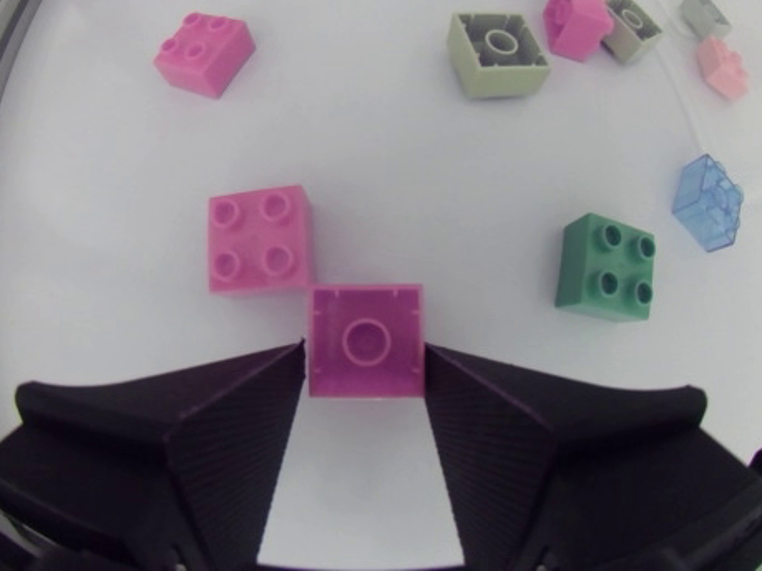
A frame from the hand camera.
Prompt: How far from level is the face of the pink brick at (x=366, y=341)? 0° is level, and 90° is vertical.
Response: 6 degrees

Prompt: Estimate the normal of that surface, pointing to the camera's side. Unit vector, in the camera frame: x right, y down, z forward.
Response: (0.01, -0.01, -1.00)

